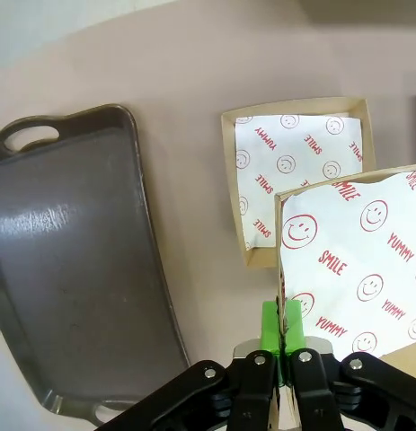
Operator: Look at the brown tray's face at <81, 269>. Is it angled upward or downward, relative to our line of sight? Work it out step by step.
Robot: Normal (right, down, forward): x=-0.17, y=0.20, z=-0.96
Result: down
